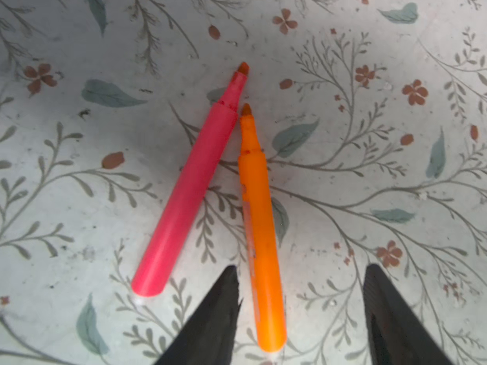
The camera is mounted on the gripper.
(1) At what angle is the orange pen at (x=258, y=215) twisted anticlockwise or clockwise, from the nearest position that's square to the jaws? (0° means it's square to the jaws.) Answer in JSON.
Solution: {"direction": "anticlockwise", "degrees": 10}
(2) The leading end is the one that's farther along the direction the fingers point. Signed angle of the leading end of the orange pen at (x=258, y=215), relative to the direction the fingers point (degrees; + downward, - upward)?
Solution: -57
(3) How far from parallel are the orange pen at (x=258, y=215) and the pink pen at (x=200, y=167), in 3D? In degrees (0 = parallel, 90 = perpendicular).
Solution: 31°
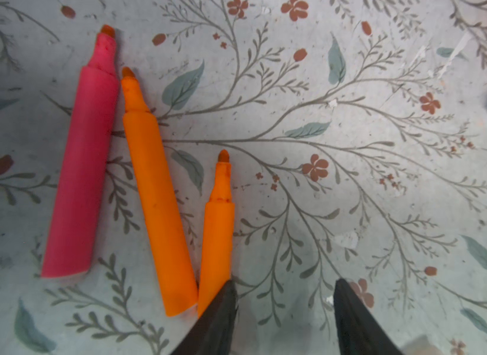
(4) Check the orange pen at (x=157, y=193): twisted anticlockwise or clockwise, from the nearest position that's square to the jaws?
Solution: anticlockwise
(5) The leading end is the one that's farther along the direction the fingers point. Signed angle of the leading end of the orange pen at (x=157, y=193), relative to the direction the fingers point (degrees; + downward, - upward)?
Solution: -60
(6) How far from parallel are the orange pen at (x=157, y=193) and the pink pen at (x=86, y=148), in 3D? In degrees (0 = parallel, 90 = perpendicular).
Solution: 21°
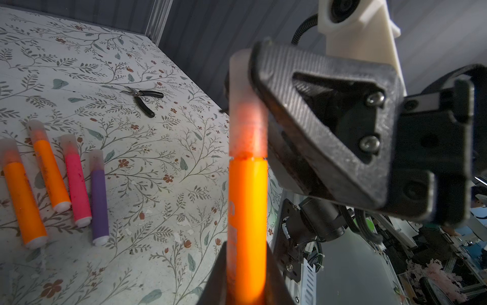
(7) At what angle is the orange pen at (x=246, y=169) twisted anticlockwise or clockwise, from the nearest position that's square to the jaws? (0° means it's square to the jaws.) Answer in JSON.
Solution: {"direction": "anticlockwise", "degrees": 1}
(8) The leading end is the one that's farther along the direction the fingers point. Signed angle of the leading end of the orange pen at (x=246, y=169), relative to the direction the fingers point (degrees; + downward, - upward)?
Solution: -61
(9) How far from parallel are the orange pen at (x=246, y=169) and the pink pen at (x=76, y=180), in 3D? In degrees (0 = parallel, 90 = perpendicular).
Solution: 37°
